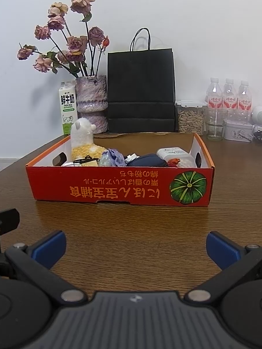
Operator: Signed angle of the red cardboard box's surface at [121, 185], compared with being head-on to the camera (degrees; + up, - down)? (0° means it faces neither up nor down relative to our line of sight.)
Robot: -30
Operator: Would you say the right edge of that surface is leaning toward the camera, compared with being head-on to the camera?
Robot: yes
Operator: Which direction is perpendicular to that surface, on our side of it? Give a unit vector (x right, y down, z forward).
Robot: (-0.15, 0.46, -0.88)
